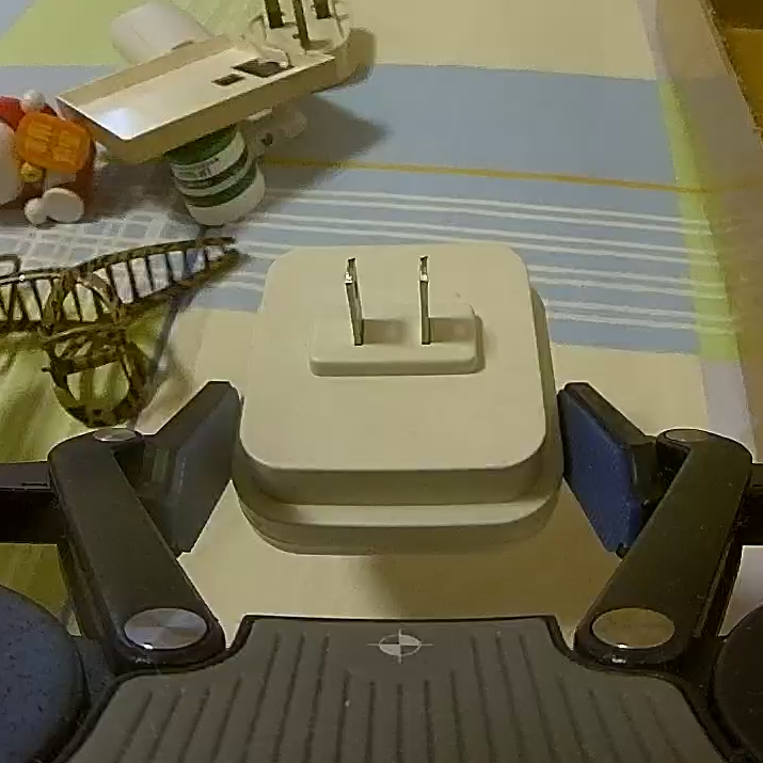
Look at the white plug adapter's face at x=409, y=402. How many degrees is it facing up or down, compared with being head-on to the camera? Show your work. Normal (right, down, forward): (-0.11, -0.59, -0.80)
Result: up by 35 deg
